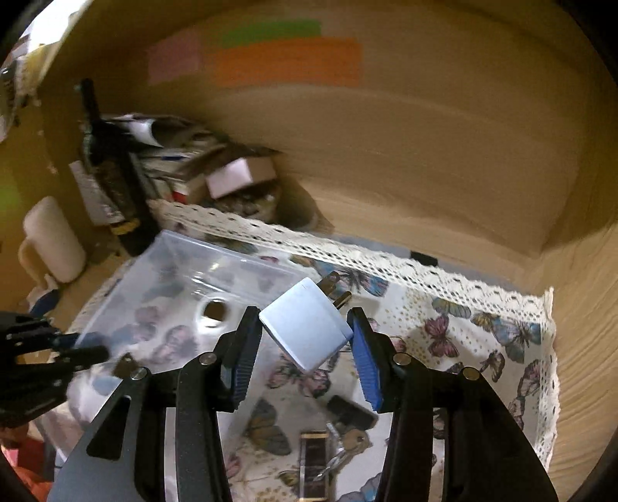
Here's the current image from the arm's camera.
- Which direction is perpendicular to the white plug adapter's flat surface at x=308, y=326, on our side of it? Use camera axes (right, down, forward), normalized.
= (0.10, -0.31, -0.95)
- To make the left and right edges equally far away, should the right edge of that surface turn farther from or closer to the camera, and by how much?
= turn it 6 degrees closer to the camera
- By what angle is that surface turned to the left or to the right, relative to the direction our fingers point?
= 5 degrees right
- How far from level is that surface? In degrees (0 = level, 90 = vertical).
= 27 degrees
